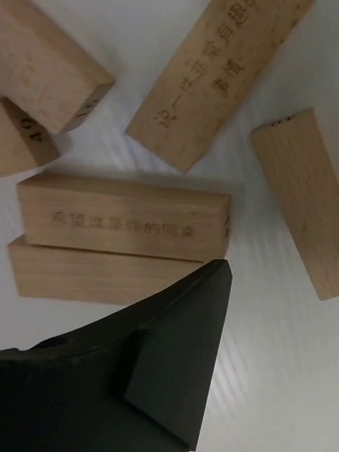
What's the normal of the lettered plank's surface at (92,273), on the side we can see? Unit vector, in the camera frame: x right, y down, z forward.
x=-0.28, y=0.44, z=-0.85
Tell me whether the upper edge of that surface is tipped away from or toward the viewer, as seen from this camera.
Toward the viewer
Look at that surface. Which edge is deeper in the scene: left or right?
The left edge
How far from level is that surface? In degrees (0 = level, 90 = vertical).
1°
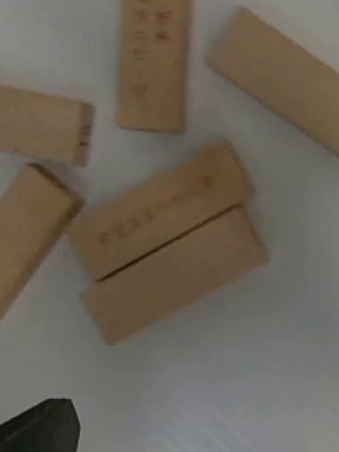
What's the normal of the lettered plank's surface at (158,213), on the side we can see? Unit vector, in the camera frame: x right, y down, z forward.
x=-0.23, y=0.03, z=-0.97
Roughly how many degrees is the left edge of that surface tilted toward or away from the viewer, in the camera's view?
14° away from the viewer
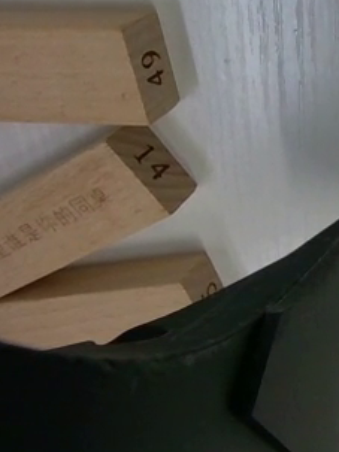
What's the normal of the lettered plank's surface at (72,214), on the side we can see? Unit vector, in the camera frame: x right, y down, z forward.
x=-0.46, y=0.56, z=-0.69
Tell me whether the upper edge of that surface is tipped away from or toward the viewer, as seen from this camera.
Toward the viewer
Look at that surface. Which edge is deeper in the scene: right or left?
The left edge
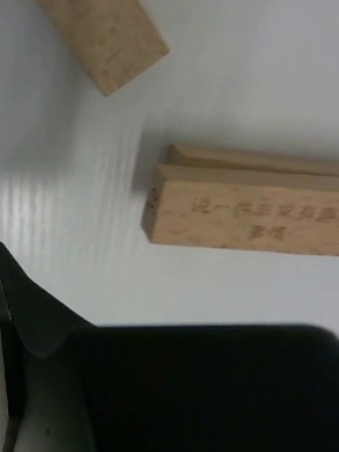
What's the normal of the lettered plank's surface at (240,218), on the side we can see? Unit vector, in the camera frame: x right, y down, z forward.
x=0.31, y=0.43, z=-0.85
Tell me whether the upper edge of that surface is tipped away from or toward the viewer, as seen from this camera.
Toward the viewer
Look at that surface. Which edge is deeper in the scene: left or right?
The right edge
